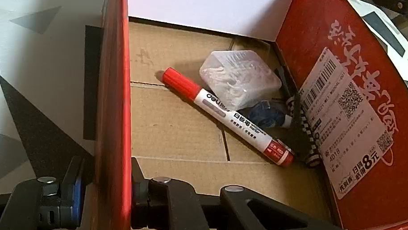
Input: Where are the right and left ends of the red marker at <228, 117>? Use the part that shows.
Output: <291, 163> and <164, 71>
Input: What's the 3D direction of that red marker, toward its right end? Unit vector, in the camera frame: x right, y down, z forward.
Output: x=0.81, y=0.58, z=-0.10
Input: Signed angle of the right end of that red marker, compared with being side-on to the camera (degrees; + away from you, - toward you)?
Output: -2
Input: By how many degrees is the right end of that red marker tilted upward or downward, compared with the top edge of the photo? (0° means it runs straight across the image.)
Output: downward by 36 degrees
